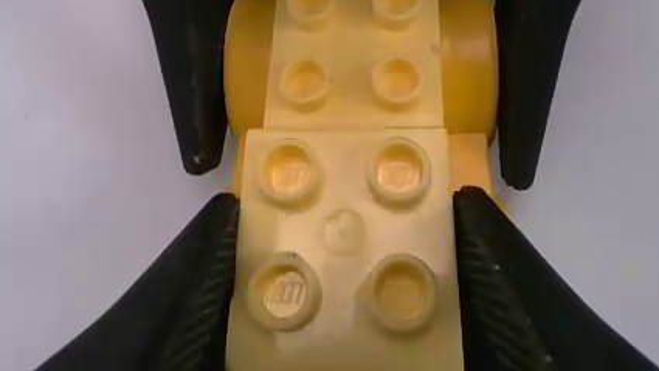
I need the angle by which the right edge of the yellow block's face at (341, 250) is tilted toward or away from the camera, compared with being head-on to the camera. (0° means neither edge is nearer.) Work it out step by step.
Normal (right, down, forward): [-0.08, -0.23, -0.97]
Result: toward by 4 deg
